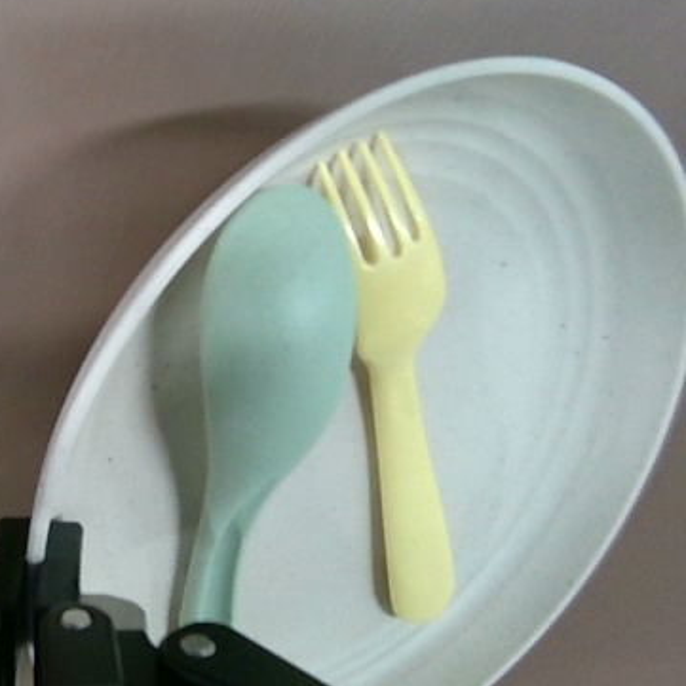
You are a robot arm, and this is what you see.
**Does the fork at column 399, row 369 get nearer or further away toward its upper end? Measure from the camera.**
Nearer

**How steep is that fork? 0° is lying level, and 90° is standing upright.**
6°

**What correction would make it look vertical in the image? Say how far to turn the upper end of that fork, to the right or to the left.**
Turn it right by 5°

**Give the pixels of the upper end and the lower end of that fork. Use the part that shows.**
column 377, row 133 and column 421, row 620

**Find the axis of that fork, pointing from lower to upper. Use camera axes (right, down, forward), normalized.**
(-0.10, -0.84, -0.53)

